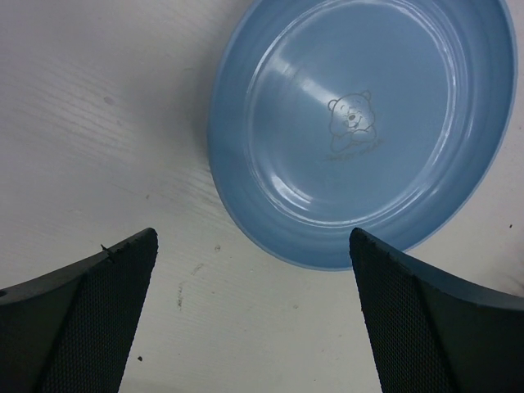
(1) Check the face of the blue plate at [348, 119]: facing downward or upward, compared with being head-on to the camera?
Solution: Down.
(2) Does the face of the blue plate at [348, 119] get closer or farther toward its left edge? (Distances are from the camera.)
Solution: Closer.
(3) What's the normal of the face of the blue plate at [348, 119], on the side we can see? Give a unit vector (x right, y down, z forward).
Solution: [0.21, 0.38, -0.90]
